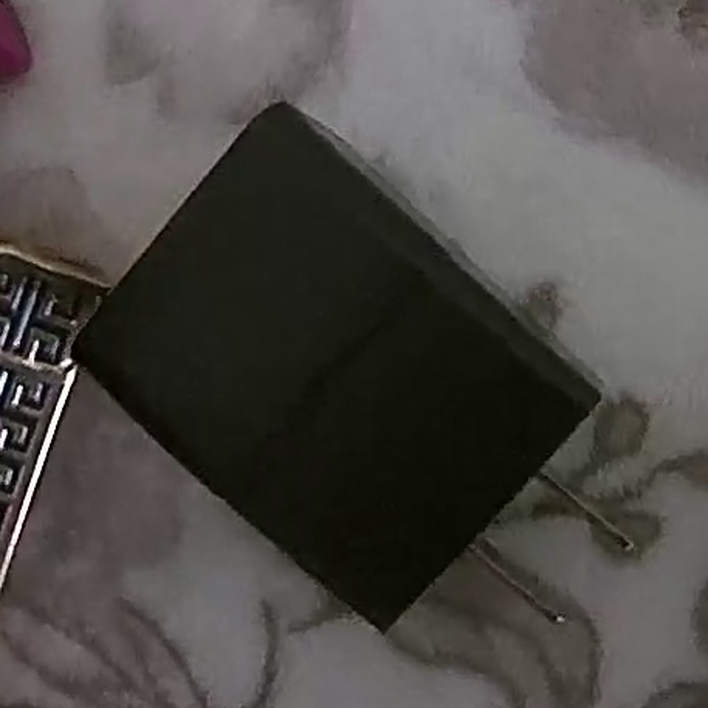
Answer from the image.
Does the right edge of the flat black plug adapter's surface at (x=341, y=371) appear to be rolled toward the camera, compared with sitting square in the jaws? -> yes
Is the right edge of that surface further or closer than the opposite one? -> closer
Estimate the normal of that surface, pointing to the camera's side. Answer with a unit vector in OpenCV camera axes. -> x=-0.22, y=0.08, z=-0.97
